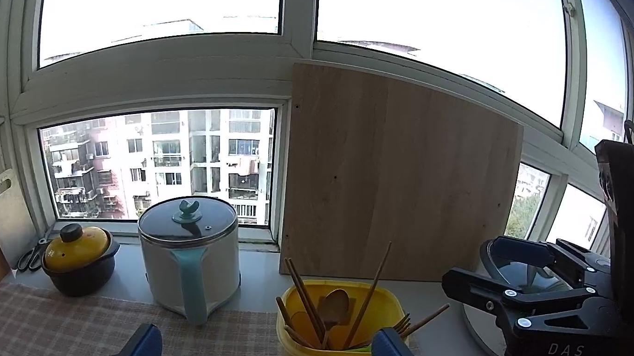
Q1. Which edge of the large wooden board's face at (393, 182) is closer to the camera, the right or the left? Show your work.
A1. Normal (right, down, forward): x=0.13, y=0.17, z=-0.98
Result: left

